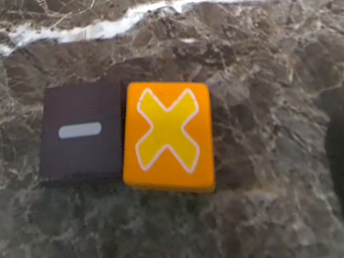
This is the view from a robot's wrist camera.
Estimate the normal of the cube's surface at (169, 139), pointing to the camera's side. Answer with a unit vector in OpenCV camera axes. (-0.11, -0.16, -0.98)
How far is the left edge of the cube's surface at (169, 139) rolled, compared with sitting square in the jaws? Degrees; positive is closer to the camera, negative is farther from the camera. -11
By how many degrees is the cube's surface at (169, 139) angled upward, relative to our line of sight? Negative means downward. 8
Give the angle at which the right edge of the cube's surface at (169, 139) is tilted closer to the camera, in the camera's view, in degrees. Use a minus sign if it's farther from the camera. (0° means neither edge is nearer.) 7
